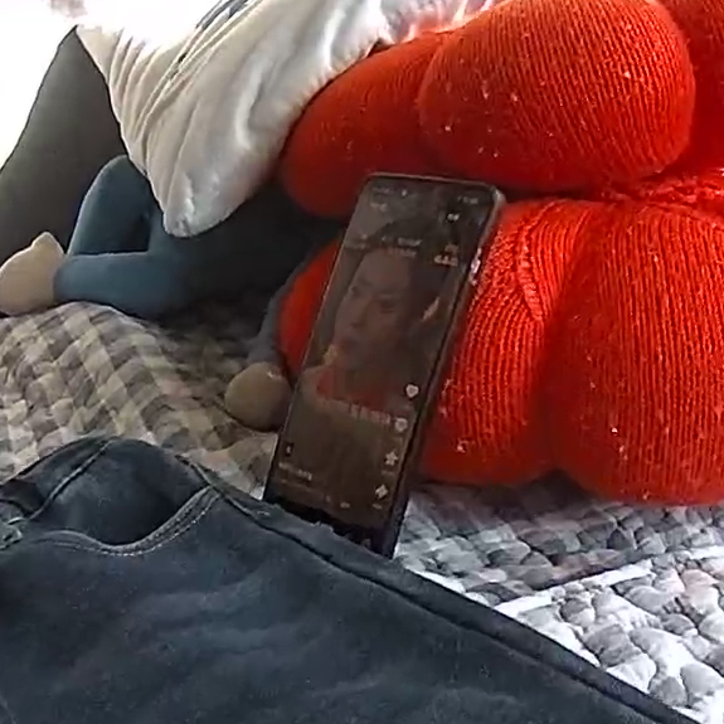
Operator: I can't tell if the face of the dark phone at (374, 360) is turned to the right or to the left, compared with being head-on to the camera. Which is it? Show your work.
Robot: Normal (right, down, forward): x=-0.62, y=-0.20, z=-0.76
Result: Left
